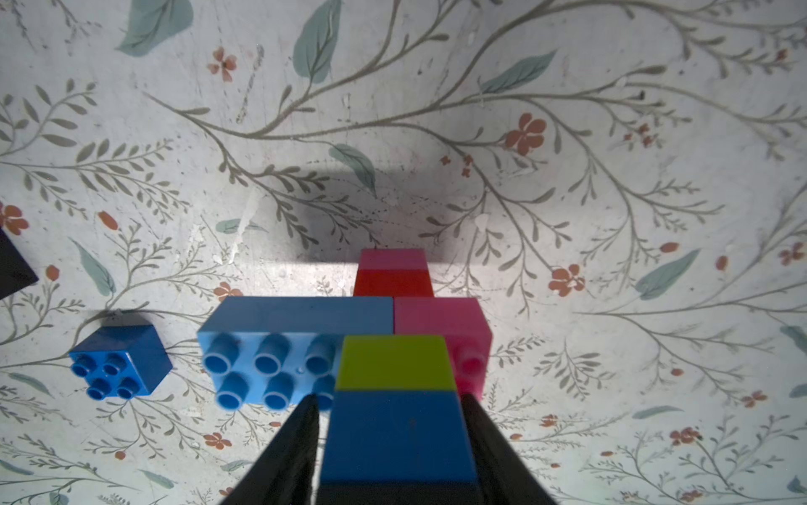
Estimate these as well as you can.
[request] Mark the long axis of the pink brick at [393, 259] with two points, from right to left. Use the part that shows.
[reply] [427, 259] and [358, 260]
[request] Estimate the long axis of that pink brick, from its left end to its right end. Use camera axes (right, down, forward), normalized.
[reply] (0.99, -0.02, 0.10)
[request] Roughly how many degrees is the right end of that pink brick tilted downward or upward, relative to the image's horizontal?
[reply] upward by 1°
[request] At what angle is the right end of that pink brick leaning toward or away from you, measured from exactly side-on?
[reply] away from me by 4°
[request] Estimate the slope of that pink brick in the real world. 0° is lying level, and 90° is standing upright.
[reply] 4°
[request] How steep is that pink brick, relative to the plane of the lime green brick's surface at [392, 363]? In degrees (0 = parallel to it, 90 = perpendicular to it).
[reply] 2°
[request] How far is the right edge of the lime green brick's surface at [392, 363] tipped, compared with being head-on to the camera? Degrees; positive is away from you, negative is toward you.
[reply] 3
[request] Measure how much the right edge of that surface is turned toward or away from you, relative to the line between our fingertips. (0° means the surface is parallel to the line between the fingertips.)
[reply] away from me by 2°
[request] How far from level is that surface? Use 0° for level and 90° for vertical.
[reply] 88°
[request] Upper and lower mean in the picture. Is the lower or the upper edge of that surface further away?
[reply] the upper edge
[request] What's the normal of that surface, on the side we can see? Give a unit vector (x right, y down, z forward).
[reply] (0.06, -0.88, -0.47)
